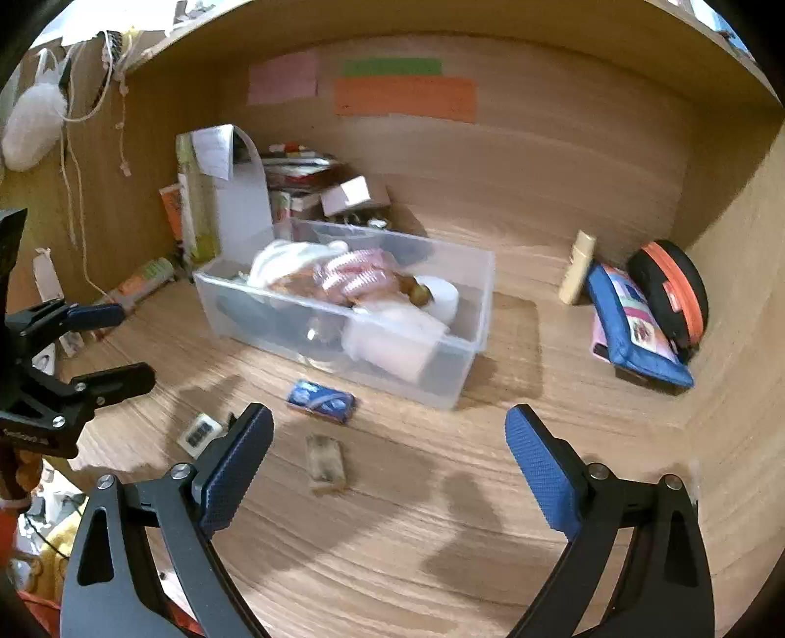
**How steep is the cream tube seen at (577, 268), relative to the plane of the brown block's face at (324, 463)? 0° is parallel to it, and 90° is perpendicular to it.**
87°

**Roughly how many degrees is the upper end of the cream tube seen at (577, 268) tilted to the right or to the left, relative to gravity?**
1° left

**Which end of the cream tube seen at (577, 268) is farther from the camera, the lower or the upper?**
Lower

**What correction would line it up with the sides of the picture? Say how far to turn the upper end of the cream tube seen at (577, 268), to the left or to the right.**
Turn it 17° left

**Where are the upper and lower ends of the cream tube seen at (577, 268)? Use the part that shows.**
(587, 232) and (565, 304)

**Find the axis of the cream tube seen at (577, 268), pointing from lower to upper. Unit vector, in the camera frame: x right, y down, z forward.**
[0.01, -0.81, -0.59]

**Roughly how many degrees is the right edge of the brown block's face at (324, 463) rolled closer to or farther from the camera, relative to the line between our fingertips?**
3° farther

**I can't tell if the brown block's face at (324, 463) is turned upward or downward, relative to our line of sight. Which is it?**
Up

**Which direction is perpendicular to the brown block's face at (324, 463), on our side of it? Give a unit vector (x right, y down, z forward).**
[0.07, -0.81, -0.58]

